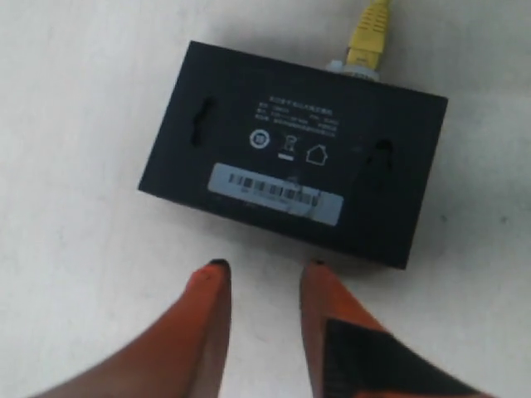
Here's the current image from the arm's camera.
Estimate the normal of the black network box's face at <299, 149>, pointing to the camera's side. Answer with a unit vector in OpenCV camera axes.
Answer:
x=-0.11, y=-0.15, z=-0.98
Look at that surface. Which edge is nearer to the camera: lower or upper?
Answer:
lower
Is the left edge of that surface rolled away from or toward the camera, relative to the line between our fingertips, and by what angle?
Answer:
6° away
